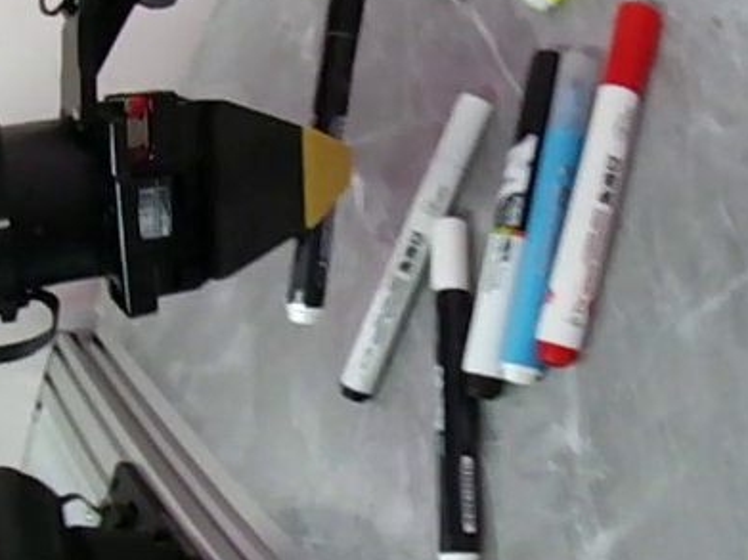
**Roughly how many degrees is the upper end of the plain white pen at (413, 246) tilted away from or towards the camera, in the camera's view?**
5 deg towards the camera.

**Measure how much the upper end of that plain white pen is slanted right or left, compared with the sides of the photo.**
23 deg right.

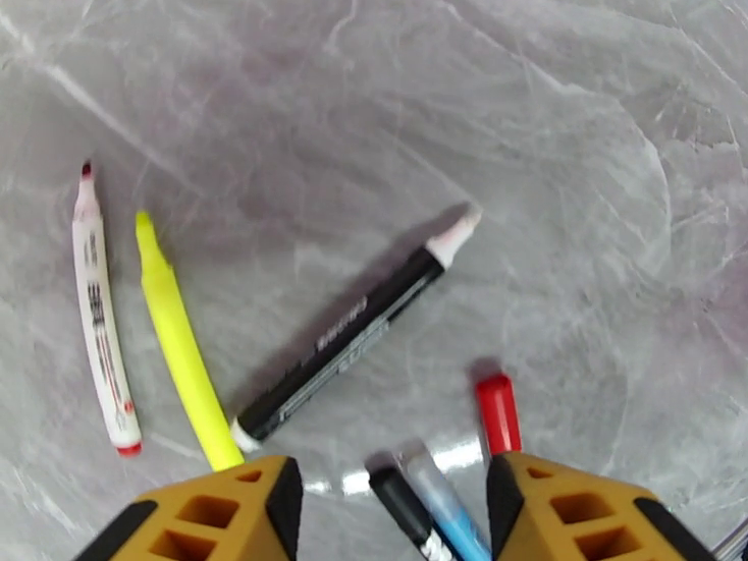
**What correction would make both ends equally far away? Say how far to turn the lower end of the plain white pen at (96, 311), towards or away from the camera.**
Turn it 4 deg towards the camera.

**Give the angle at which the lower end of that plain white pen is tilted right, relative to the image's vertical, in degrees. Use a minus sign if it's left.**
8

